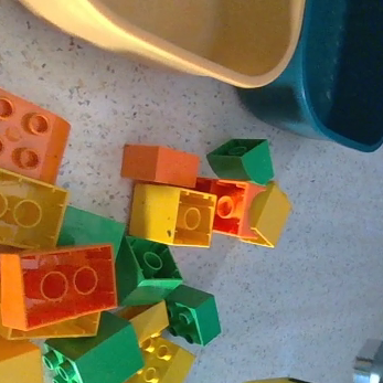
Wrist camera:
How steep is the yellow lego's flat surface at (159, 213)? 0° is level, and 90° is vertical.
90 degrees
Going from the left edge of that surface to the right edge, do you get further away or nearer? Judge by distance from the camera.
nearer
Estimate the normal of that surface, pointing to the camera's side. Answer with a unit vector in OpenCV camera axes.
x=-0.70, y=-0.13, z=-0.70
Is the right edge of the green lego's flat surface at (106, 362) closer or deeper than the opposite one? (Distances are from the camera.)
deeper
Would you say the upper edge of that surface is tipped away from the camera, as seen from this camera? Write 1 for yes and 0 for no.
0
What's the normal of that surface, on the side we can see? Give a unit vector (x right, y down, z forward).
x=0.70, y=0.08, z=-0.71
